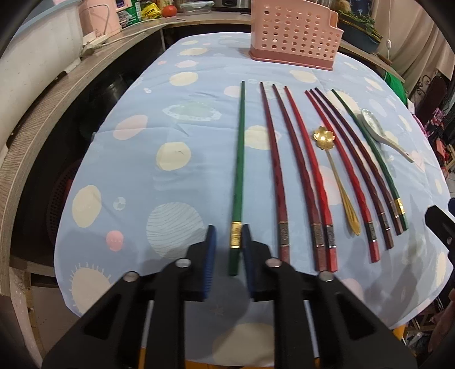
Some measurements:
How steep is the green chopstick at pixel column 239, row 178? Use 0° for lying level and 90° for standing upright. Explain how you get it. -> Ends: upper column 243, row 81; lower column 232, row 276
Axis, lower to upper (right, down, forward): x=0.08, y=-0.89, z=0.46
Up: x=-0.01, y=-0.46, z=-0.89
Result: 0°
